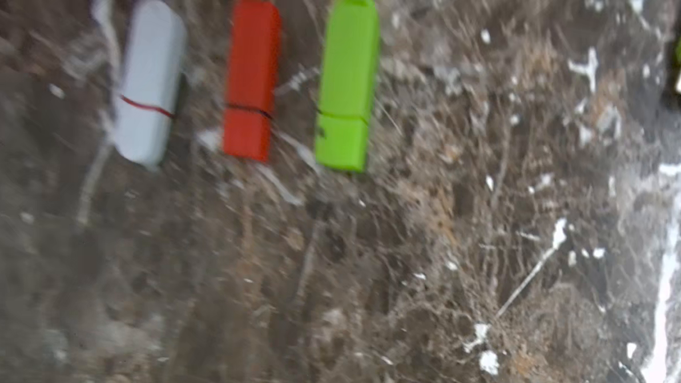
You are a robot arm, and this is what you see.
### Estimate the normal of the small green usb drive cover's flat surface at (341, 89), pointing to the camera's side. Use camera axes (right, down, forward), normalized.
[-0.38, -0.20, -0.90]

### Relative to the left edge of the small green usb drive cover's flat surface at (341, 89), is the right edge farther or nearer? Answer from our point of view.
Nearer.

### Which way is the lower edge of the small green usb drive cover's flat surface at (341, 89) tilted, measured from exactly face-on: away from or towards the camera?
Towards.

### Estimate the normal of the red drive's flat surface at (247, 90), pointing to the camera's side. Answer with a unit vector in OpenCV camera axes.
[-0.37, -0.19, -0.91]

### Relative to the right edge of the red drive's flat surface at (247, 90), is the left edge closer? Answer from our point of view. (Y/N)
N

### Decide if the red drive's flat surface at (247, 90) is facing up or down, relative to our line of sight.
Up.

